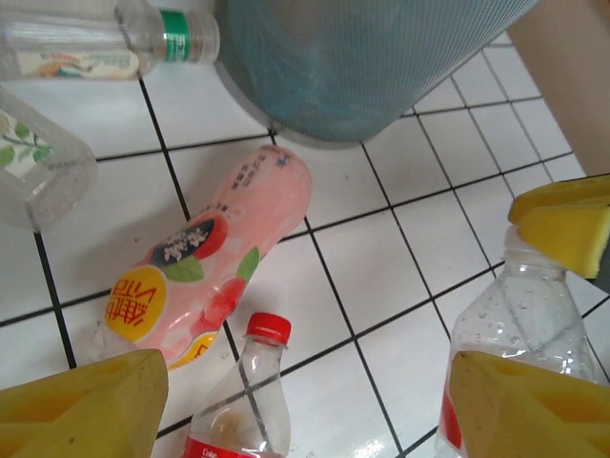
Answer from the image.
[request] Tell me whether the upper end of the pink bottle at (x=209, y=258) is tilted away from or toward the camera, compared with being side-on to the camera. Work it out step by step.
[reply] Ends: upper (x=296, y=156); lower (x=110, y=375)
Axis, lower to upper (right, down, forward): (0.51, -0.70, 0.50)
Result: away from the camera
